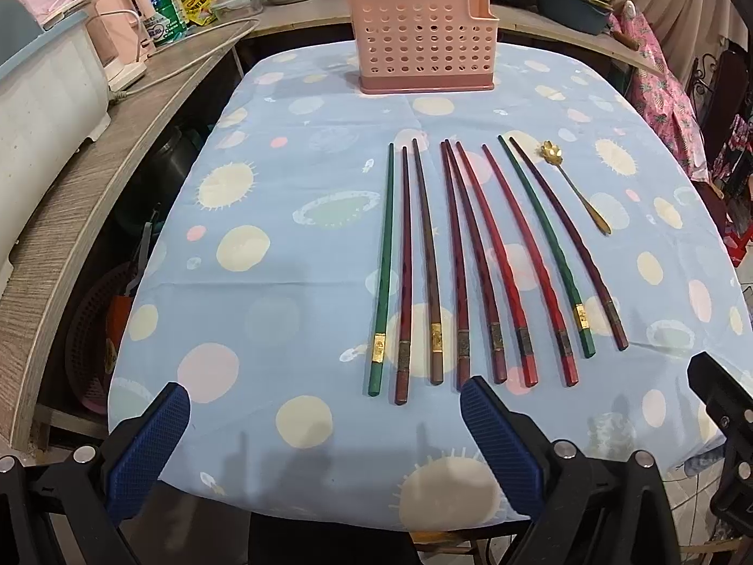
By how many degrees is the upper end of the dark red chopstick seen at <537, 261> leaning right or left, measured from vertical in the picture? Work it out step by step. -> Ends: upper <483, 144>; lower <572, 385>
Result: Left by 20 deg.
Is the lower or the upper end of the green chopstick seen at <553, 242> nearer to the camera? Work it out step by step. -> Ends: lower <590, 357>; upper <498, 135>
Axis, upper to lower (right, down, forward): x=0.07, y=0.86, z=-0.51
Result: The lower end.
